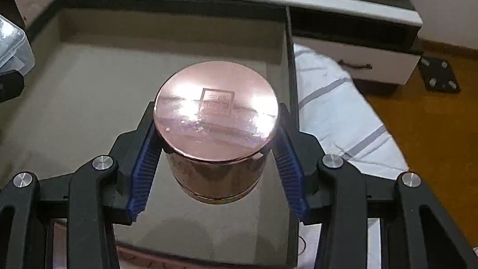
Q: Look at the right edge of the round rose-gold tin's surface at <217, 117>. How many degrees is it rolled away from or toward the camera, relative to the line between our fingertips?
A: 1 deg toward the camera
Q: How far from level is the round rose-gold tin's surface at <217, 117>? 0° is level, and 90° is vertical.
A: 3 deg
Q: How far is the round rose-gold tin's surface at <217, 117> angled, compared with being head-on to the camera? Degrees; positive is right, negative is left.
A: 0
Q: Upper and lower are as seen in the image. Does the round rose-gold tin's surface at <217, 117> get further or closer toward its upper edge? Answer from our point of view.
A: further
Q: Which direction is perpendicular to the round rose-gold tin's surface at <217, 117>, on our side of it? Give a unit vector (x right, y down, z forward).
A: [0.06, -0.45, -0.89]
